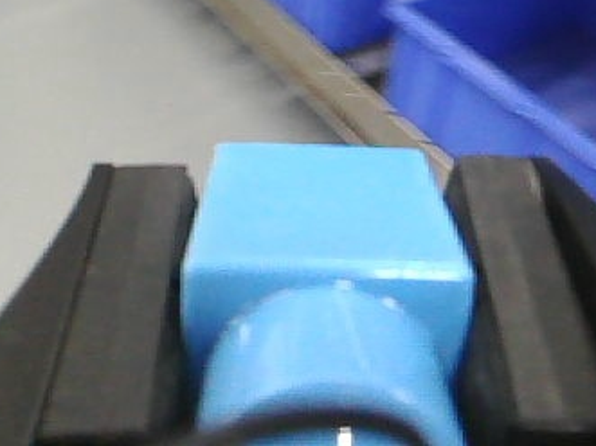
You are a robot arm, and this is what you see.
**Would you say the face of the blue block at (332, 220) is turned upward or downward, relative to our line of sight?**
Upward

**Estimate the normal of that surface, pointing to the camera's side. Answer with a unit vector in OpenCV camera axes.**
x=0.06, y=-0.85, z=-0.53

